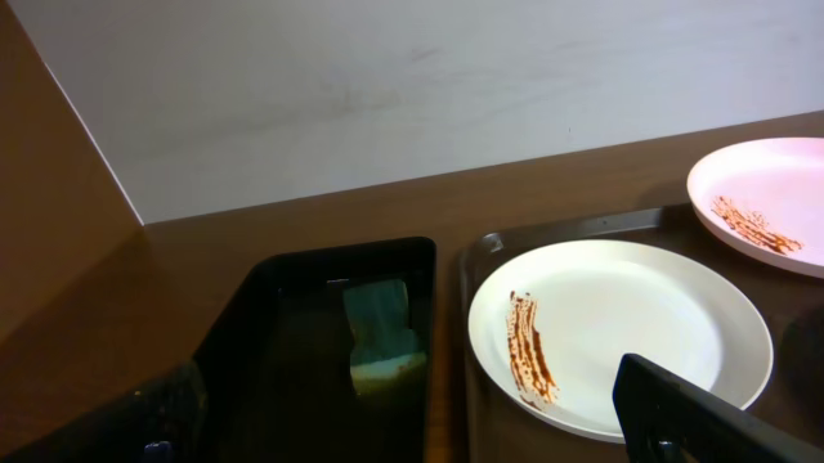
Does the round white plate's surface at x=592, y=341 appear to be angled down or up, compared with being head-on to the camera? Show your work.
Normal (right, down, forward): x=-0.21, y=-0.84, z=-0.50
Result: up
